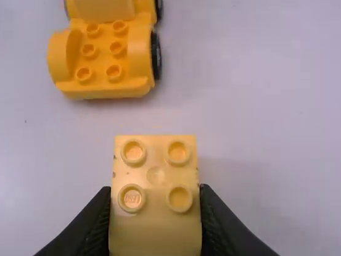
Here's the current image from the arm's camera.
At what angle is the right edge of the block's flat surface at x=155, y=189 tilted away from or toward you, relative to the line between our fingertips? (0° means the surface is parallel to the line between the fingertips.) 1 degree away from me
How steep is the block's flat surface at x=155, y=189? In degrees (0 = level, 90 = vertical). 9 degrees
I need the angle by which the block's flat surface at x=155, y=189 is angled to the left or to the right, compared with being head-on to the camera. 1 degree to the right
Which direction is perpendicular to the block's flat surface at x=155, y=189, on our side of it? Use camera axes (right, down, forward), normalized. x=0.07, y=-0.31, z=-0.95
